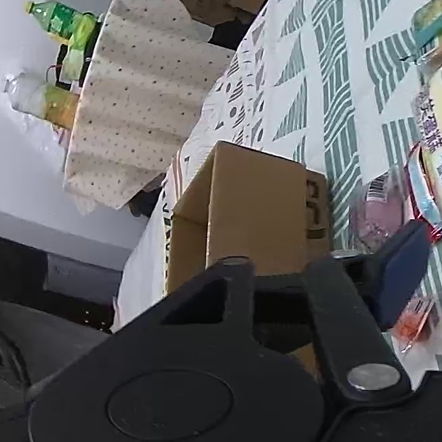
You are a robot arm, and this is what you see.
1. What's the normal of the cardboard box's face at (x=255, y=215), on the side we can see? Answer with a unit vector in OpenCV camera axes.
(0.26, -0.38, -0.89)
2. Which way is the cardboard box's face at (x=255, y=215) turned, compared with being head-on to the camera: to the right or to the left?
Right
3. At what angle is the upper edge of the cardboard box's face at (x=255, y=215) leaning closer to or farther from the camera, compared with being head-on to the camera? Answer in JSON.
{"direction": "farther", "degrees": 25}
